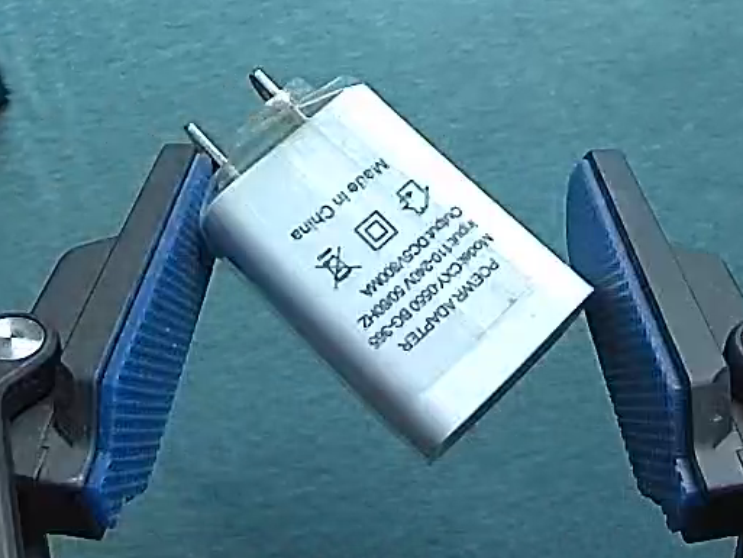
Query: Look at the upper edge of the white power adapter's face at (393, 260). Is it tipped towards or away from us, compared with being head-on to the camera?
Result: Away from us.
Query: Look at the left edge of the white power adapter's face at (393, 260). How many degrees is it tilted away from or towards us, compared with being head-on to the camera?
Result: Away from us by 2°.
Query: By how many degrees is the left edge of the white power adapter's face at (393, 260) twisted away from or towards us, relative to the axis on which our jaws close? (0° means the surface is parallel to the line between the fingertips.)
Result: Away from us by 3°.
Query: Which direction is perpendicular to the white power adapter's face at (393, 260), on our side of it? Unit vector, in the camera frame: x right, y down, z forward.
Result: [-0.05, -0.28, -0.96]
